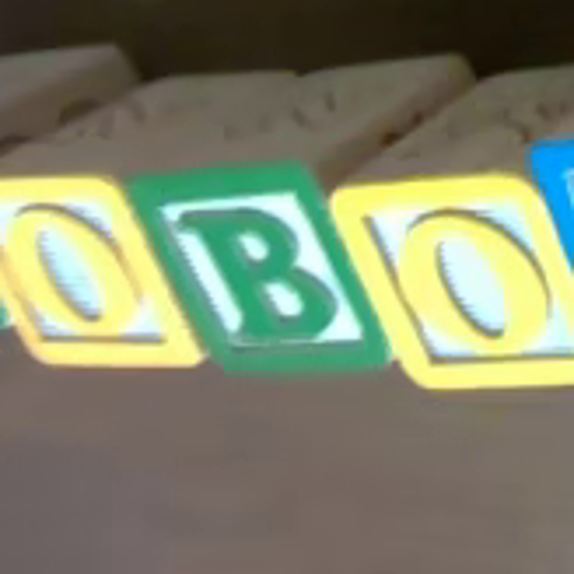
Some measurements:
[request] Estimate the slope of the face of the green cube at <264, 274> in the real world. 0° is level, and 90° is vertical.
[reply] 0 deg.
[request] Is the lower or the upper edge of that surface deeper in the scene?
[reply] The lower edge.
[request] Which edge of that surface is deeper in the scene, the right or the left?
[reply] The left edge.
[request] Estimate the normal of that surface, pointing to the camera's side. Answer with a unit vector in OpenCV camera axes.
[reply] x=-0.63, y=0.54, z=-0.56
